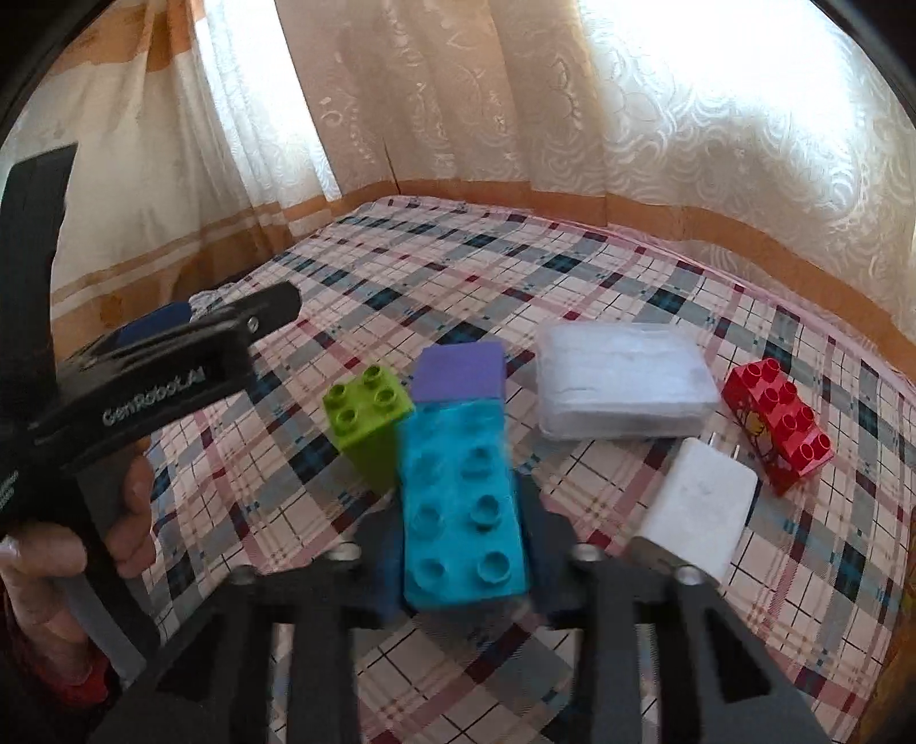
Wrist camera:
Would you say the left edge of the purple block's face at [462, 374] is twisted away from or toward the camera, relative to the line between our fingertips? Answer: away
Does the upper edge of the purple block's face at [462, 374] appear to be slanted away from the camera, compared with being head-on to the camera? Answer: yes
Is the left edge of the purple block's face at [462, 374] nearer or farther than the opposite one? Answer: farther
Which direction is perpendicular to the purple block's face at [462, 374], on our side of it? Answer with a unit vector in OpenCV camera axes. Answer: [-0.20, -0.70, -0.68]
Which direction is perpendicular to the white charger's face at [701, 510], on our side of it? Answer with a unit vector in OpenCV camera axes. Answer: [-0.17, -0.70, -0.69]
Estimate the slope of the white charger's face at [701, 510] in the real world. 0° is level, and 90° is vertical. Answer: 1°
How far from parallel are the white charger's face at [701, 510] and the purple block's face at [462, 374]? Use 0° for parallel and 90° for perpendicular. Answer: 2°
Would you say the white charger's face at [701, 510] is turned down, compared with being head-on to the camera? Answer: no
